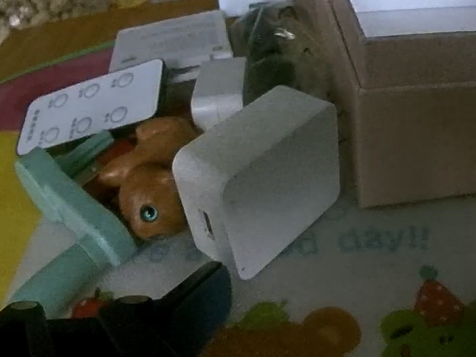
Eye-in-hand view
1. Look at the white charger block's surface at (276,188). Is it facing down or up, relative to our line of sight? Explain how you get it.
Normal (right, down, forward): (0.66, 0.37, -0.65)
Result: down
